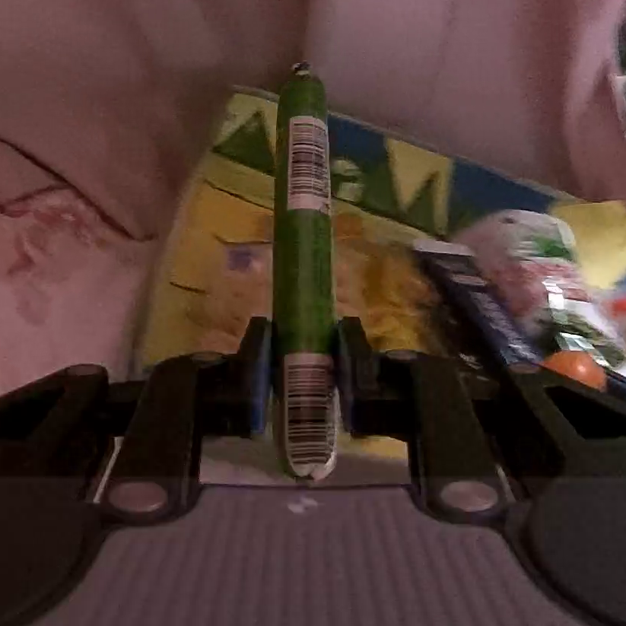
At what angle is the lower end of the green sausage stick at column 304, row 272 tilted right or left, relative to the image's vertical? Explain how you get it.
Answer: Ends: lower column 305, row 479; upper column 303, row 65
Result: 0°
